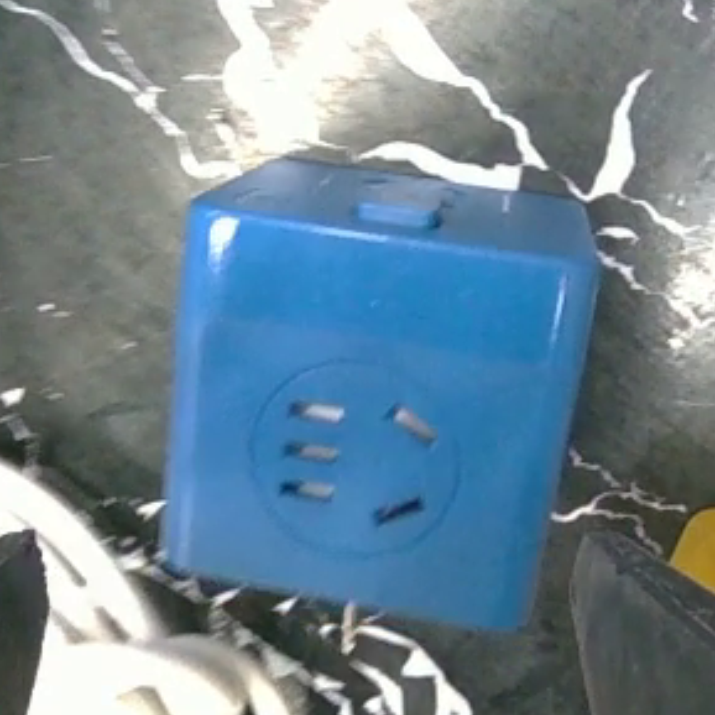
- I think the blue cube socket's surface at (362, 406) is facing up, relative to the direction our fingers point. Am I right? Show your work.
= Normal (right, down, forward): [-0.13, 0.26, -0.96]
Fingers: [-0.04, -0.73, 0.68]
Result: yes
